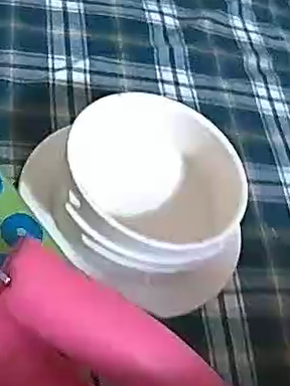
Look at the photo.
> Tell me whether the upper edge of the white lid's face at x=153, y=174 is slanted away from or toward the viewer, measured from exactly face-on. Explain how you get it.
Normal (right, down, forward): (0.32, -0.53, -0.79)
Result: Away
